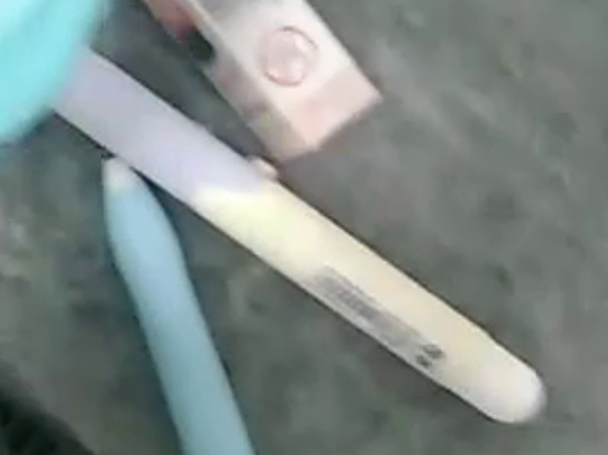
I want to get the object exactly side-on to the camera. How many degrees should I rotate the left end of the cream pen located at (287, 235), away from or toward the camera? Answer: turn it away from the camera by 16 degrees
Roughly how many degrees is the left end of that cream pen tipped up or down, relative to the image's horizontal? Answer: up by 36 degrees
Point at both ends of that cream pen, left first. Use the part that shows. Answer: (68, 76) and (536, 414)
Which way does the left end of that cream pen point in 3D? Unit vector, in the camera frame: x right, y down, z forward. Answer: (-0.77, -0.58, -0.27)
